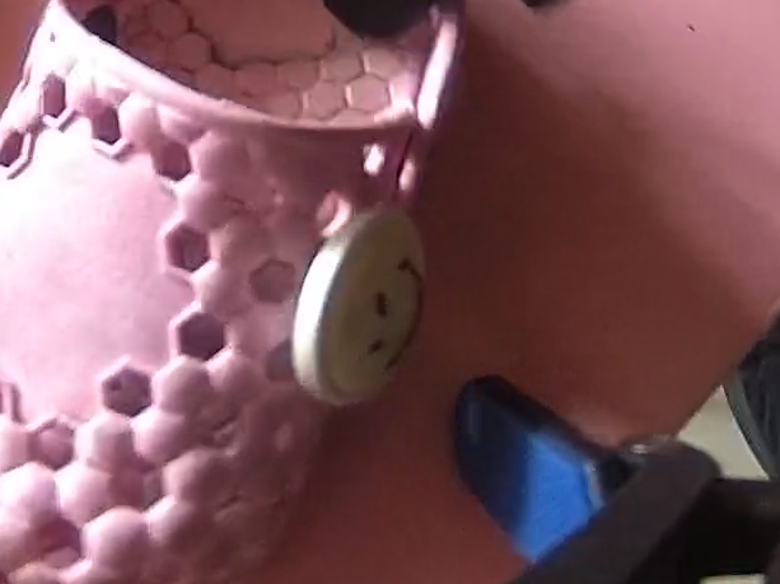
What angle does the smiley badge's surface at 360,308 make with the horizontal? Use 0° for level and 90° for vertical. 57°
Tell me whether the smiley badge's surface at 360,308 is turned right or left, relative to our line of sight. right
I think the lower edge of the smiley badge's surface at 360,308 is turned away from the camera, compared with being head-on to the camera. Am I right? yes
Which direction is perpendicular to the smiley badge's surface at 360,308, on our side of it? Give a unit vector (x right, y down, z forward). [0.81, 0.21, -0.54]
